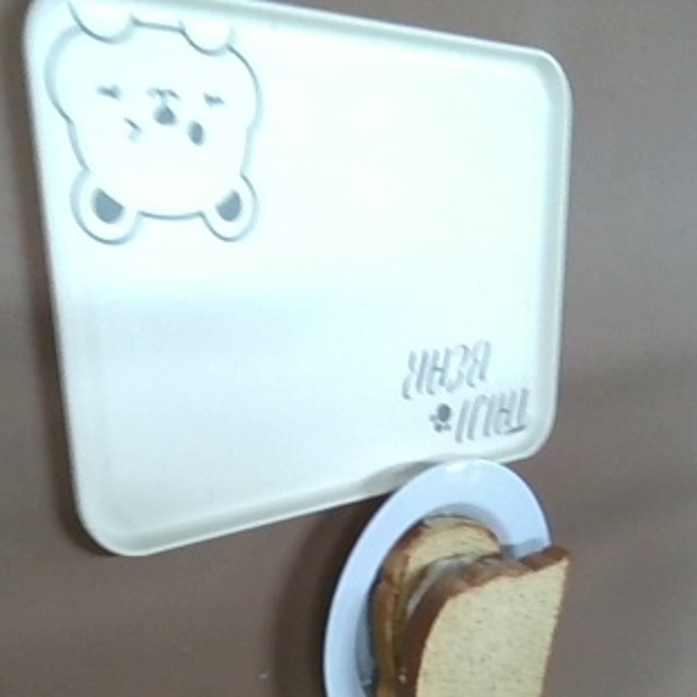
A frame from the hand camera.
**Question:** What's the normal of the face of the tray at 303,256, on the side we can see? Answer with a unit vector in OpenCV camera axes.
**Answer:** (0.66, 0.05, -0.75)

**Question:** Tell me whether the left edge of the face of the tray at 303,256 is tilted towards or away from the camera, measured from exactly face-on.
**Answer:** Towards

